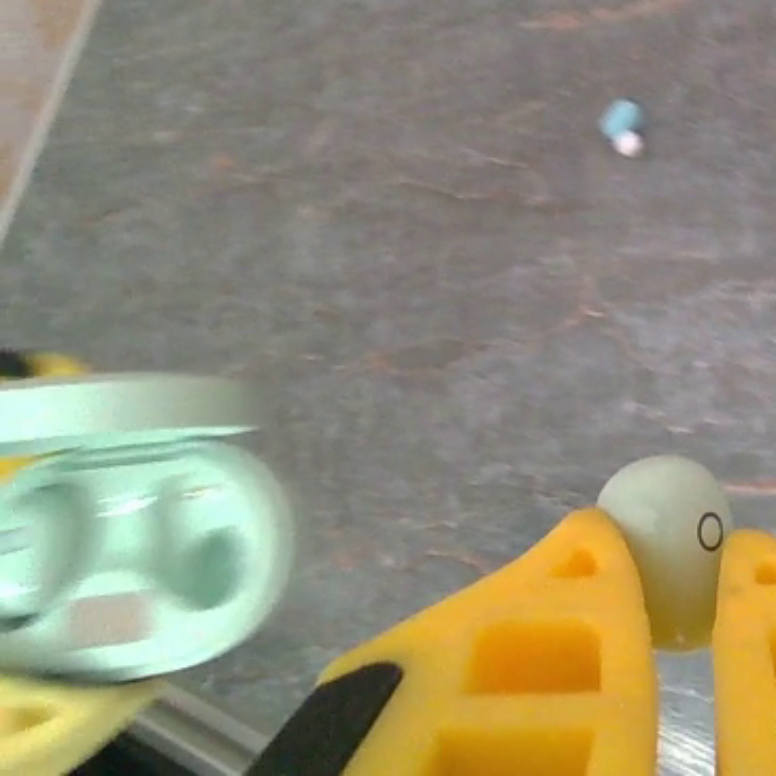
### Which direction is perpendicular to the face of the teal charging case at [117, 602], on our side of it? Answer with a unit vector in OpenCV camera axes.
(-0.27, -0.14, -0.95)

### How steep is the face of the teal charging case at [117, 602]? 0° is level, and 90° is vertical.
22 degrees

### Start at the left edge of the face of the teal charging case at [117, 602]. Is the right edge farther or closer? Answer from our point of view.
closer

